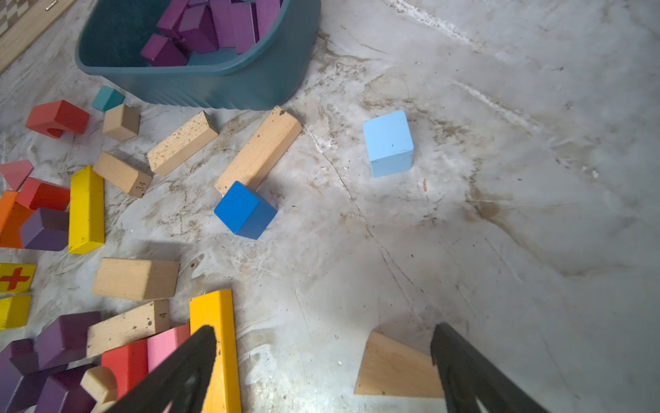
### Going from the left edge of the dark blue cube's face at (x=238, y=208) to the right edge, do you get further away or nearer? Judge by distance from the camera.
Nearer.

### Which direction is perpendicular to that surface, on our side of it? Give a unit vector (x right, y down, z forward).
[-0.22, -0.24, -0.95]

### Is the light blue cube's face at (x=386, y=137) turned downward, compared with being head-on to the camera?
No.

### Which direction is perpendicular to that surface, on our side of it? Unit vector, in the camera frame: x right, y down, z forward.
[-0.27, -0.21, -0.94]

